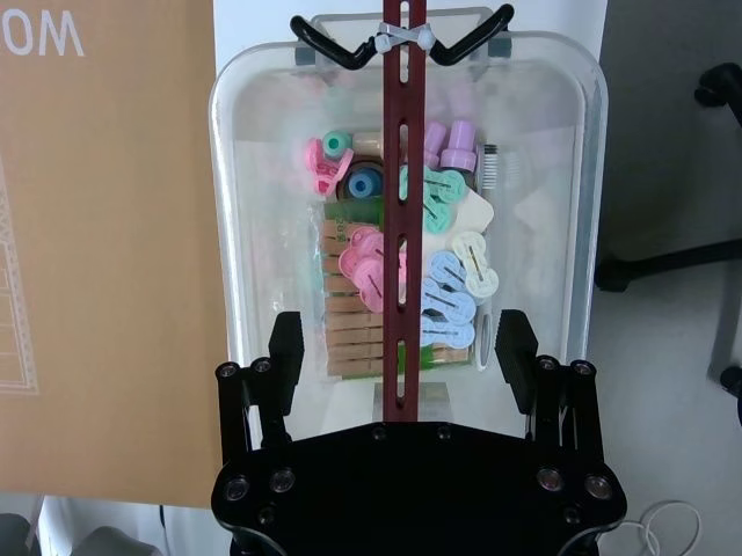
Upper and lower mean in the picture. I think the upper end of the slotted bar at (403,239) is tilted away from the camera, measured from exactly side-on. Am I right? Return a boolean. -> False
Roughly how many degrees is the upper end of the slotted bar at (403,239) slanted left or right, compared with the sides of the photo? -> Right by 1 degree.
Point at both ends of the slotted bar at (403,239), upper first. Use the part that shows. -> (406,44) and (400,421)
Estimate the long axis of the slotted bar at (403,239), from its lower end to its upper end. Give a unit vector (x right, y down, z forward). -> x=-0.01, y=-0.95, z=-0.32
